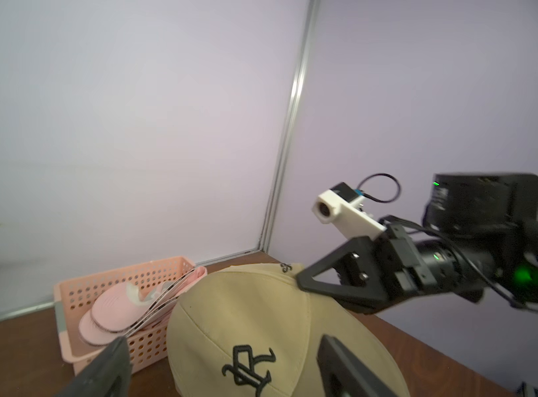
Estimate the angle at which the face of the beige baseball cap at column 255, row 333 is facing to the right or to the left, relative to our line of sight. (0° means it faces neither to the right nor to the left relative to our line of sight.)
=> 4° to the left
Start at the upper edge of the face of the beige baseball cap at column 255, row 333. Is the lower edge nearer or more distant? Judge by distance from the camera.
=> nearer
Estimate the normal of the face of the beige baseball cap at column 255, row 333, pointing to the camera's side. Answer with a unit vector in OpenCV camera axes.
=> x=-0.04, y=-0.66, z=-0.75
